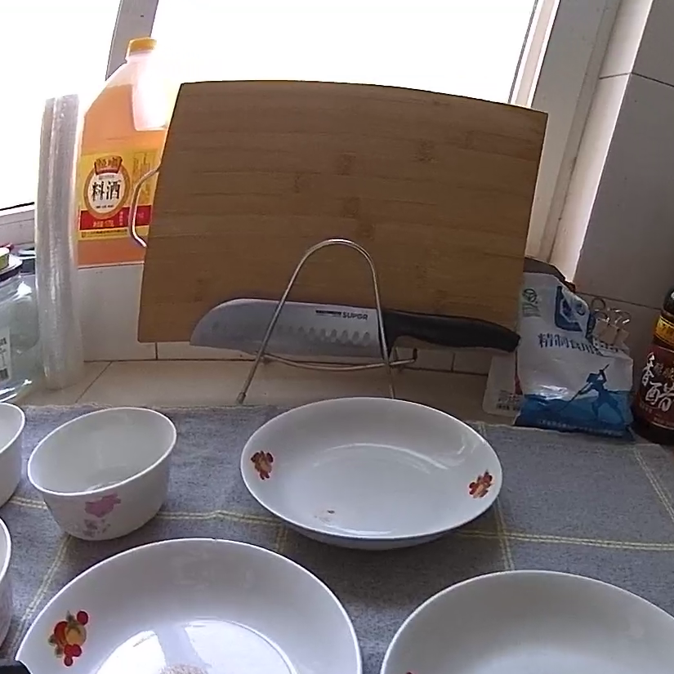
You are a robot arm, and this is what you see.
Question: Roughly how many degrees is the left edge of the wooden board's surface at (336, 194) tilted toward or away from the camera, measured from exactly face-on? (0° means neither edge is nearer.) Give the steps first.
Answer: Normal (right, down, forward): (-0.01, 0.02, -1.00)
Result: Away from the camera by 1°

